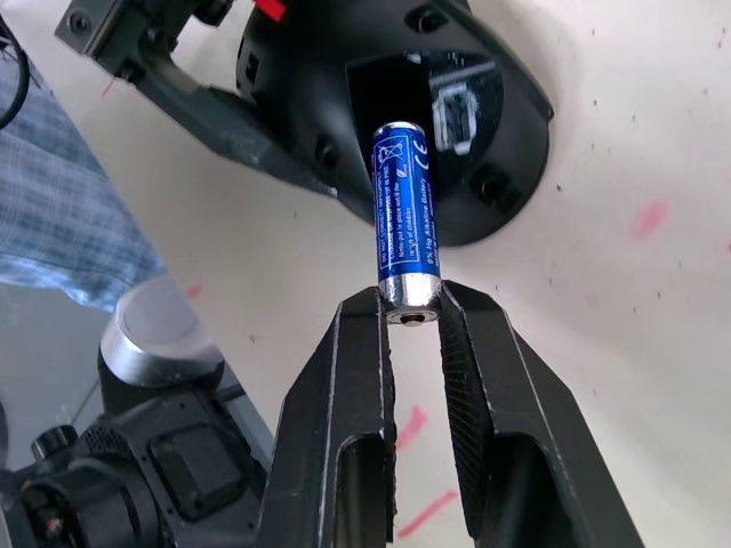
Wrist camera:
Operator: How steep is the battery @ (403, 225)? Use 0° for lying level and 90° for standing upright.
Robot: 16°
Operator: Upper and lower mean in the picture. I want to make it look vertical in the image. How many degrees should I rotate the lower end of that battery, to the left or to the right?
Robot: turn it 4° to the left
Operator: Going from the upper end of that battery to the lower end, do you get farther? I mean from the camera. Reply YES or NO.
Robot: NO
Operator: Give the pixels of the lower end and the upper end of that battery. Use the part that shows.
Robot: (411, 325) and (395, 121)
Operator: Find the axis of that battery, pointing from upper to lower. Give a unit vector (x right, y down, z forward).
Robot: (0.03, 0.92, -0.39)
